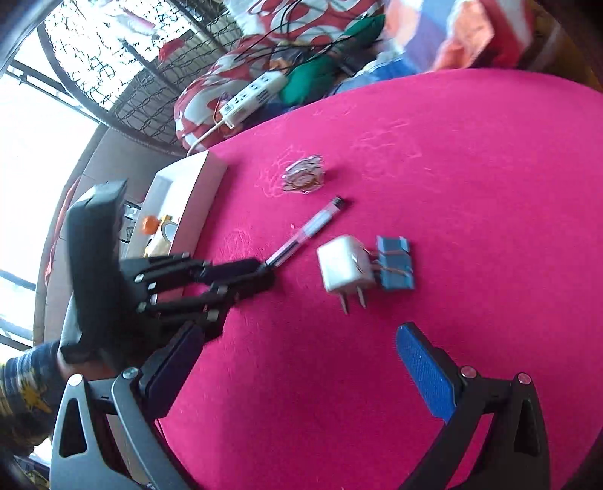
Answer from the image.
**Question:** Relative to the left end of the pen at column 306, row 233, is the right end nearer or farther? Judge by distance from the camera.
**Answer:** nearer

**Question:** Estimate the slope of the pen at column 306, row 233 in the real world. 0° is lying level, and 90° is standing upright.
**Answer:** 1 deg

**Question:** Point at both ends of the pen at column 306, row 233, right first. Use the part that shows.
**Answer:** column 343, row 198 and column 269, row 267

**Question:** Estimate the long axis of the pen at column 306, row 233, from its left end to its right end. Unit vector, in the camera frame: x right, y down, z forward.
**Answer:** x=0.71, y=-0.65, z=-0.27

